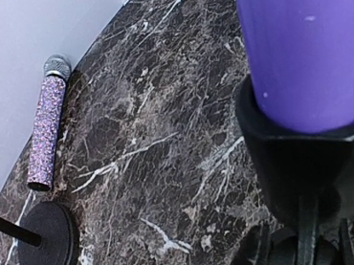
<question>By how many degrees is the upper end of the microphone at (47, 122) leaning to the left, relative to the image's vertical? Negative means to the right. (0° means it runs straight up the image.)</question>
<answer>-9</answer>
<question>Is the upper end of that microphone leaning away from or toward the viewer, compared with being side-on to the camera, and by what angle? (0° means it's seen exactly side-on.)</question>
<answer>34 degrees away from the viewer.</answer>
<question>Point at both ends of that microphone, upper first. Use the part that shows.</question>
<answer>(61, 55) and (40, 191)</answer>
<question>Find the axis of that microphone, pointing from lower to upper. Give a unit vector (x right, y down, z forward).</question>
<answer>[-0.09, -0.84, 0.53]</answer>
